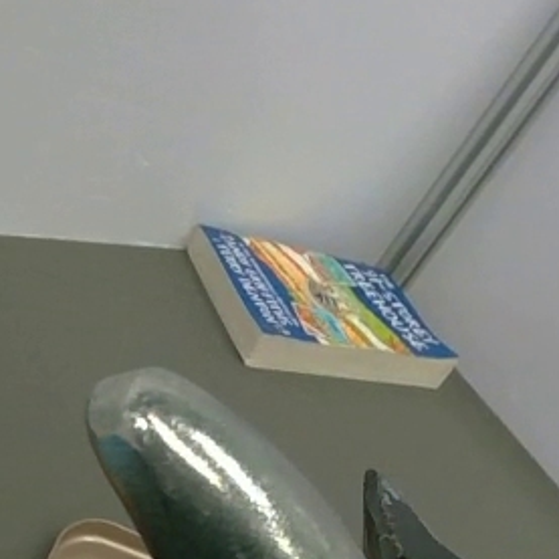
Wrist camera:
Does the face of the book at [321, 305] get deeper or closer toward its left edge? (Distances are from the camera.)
Closer.
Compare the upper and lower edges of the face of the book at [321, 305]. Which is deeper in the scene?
Upper.
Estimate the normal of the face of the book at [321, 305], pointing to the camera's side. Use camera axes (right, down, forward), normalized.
[0.47, -0.77, -0.43]
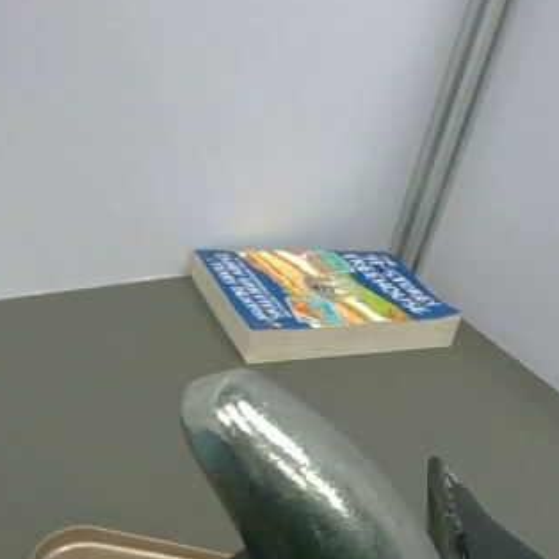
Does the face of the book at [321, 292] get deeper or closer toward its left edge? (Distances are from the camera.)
Closer.
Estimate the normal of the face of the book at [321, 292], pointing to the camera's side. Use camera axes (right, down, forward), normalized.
[0.19, -0.87, -0.46]
